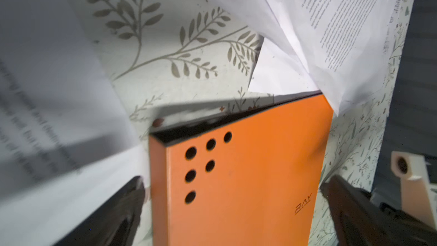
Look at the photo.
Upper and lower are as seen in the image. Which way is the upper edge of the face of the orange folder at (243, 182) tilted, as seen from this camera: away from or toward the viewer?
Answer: toward the viewer
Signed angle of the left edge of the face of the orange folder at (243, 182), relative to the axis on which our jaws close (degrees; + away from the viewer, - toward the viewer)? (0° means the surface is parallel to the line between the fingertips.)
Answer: -40
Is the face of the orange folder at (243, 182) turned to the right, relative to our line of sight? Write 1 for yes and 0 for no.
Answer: 1
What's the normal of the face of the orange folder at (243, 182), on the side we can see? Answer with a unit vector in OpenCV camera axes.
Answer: [0.59, 0.36, -0.72]
